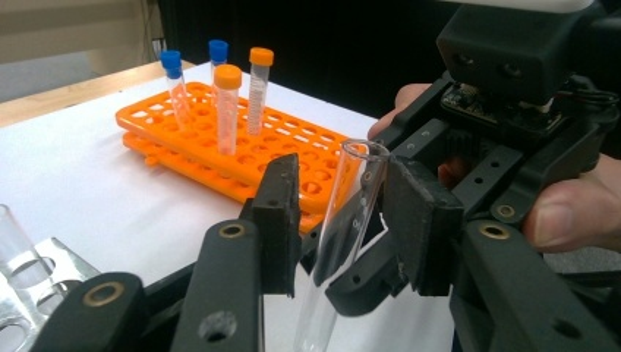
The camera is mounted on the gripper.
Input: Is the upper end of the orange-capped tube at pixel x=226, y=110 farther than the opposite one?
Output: no
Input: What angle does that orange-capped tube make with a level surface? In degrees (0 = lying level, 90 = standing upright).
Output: 80 degrees
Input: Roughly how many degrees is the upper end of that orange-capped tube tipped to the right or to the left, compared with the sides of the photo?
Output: 2 degrees right
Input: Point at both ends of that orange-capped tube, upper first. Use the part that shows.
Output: x=228, y=64 and x=225, y=154
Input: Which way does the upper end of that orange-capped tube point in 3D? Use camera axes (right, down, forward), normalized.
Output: x=0.21, y=-0.67, z=-0.72
